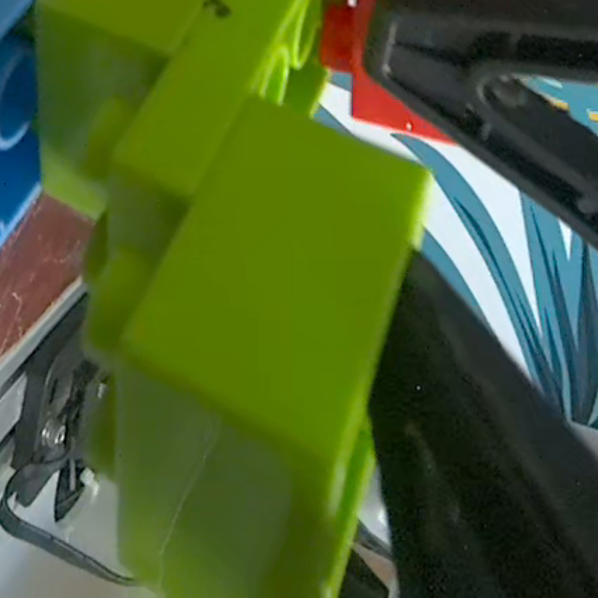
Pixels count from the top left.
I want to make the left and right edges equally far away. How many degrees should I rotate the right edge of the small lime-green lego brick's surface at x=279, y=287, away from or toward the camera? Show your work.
Normal (right, down, forward): x=0.13, y=-0.55, z=-0.83
Result: Turn it toward the camera by 8°.
